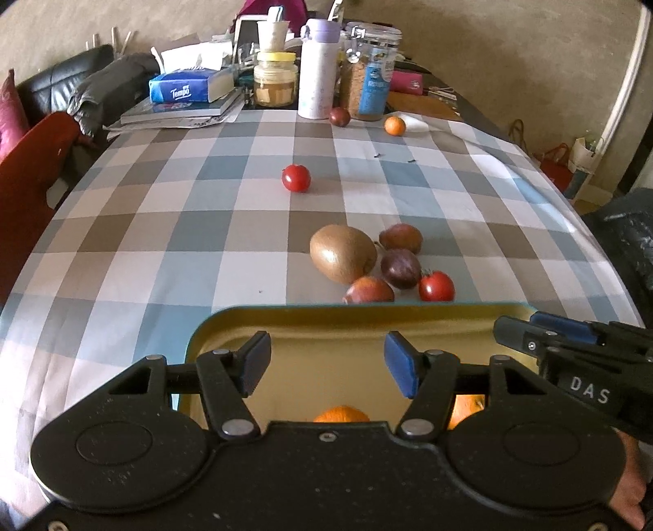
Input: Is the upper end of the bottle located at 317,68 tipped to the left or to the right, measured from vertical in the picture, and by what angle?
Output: Right by 4°.
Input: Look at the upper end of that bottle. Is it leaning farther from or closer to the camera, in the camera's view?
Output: Closer.
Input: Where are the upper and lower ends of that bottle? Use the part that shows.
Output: 321,19 and 314,119
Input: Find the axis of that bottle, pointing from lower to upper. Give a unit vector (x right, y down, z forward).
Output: [0.07, -0.67, -0.74]
